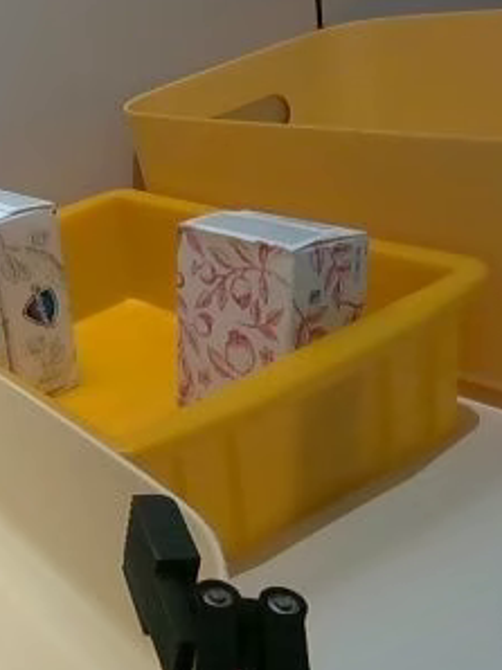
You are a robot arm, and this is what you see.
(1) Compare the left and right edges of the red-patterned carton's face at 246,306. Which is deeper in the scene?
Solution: The left edge
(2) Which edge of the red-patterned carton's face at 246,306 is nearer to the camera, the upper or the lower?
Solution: The upper edge
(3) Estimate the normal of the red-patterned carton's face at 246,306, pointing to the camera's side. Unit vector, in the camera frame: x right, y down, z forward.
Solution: x=-0.72, y=0.29, z=-0.63
